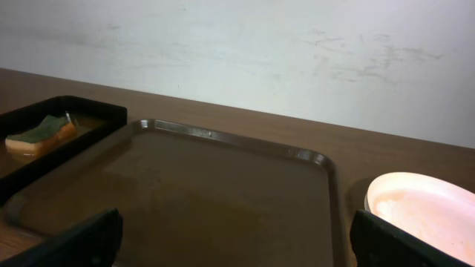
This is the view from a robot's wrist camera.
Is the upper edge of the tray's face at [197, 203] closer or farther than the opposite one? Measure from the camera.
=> farther
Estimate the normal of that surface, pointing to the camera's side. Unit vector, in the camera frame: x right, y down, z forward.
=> [0.07, -0.87, -0.48]
